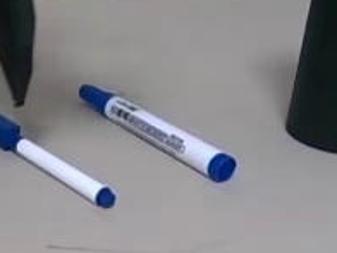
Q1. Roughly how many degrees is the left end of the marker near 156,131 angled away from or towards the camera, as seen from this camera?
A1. 44° away

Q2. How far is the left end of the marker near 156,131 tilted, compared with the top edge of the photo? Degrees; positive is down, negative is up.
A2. -29

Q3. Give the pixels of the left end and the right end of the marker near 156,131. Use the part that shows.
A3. 80,89 and 234,174

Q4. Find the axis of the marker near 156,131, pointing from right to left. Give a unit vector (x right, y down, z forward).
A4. x=-0.65, y=-0.36, z=0.67

